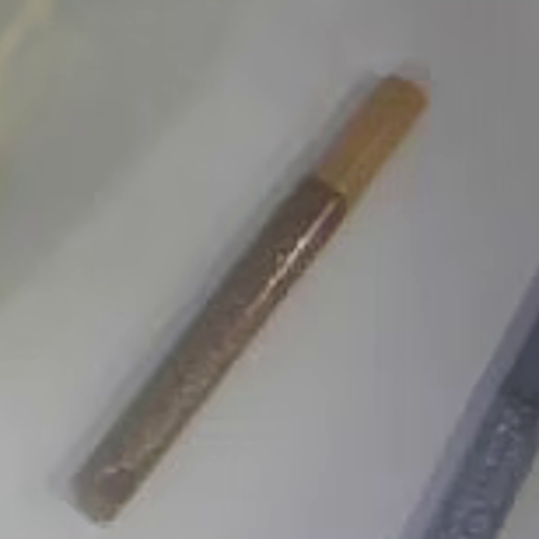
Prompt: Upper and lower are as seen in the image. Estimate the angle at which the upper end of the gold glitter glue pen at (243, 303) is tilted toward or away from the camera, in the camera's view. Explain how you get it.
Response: Ends: upper (413, 82); lower (84, 511)
Axis, lower to upper (right, down, forward): [0.58, -0.78, 0.25]
Result: 14 degrees away from the camera

